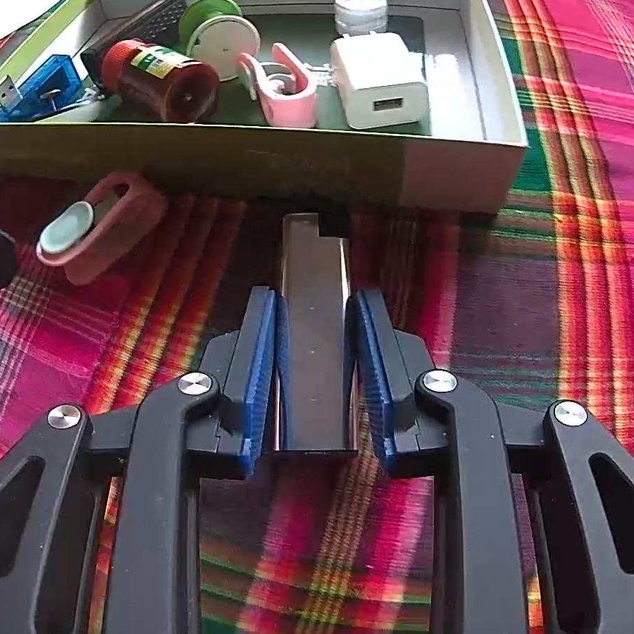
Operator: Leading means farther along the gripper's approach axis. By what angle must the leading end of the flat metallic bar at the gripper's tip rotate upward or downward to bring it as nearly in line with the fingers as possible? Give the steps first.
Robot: Ends: upper column 312, row 213; lower column 317, row 455
Axis, lower to upper (right, down, forward): (-0.02, -0.92, 0.40)
Fingers: (-0.01, -0.52, 0.85)
Result: turn it down by 35 degrees
